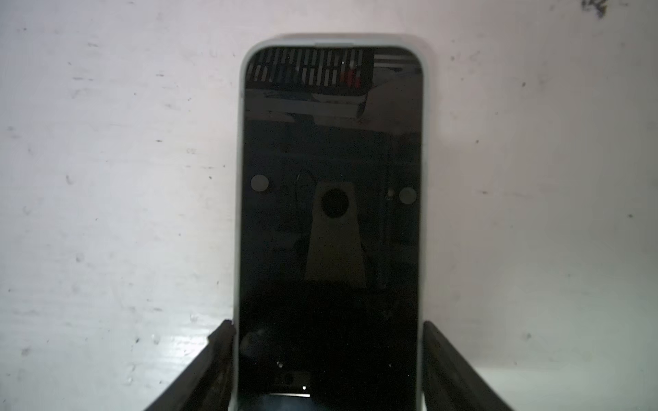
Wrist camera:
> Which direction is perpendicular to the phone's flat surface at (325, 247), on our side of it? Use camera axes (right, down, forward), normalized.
[-0.01, -0.01, -1.00]
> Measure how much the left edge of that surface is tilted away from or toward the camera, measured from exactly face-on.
1° away from the camera
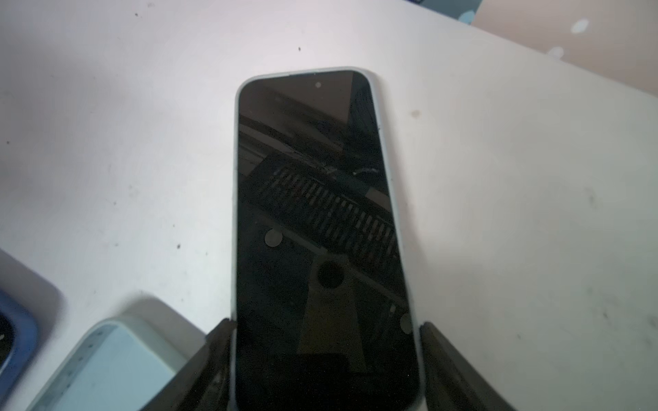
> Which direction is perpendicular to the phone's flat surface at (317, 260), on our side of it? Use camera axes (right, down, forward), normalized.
[-0.01, -0.33, -0.94]
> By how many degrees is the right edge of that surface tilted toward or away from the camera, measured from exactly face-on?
3° toward the camera
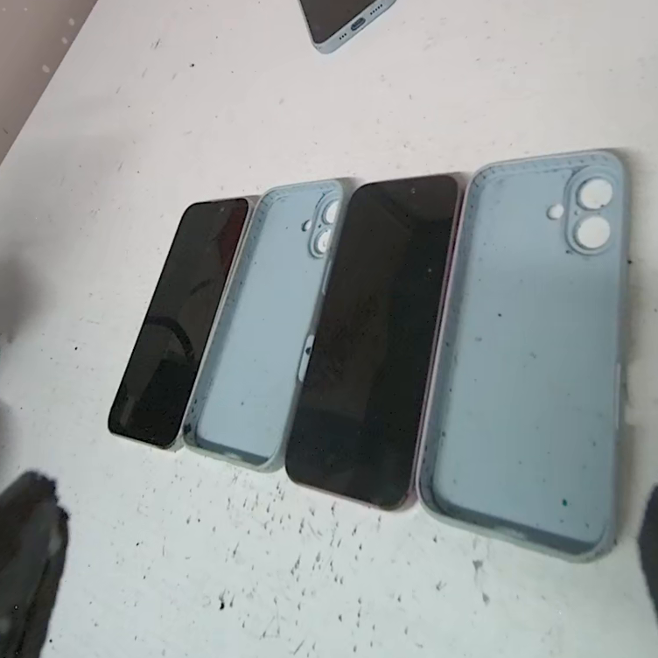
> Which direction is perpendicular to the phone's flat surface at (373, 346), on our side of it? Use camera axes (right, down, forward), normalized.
[-0.58, -0.32, -0.74]
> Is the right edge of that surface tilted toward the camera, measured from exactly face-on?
yes
